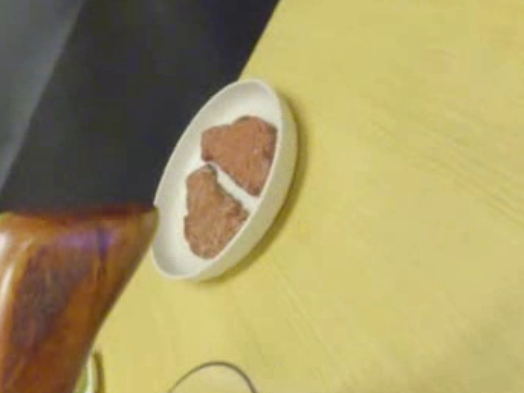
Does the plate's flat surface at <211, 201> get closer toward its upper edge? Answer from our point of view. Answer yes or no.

no

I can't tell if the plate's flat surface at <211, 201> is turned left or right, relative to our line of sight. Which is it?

left

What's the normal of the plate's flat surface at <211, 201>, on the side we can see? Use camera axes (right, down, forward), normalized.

(-0.73, -0.37, -0.58)

